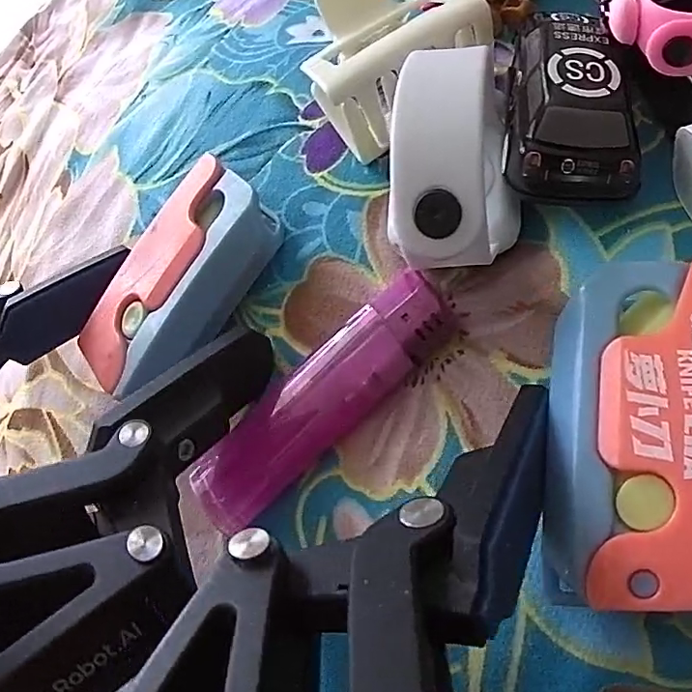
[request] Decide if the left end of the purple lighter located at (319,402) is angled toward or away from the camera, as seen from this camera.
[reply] away from the camera
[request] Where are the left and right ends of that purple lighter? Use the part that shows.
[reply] (205,514) and (440,292)
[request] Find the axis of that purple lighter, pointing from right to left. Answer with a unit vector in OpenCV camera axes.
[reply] [-0.75, 0.65, 0.16]
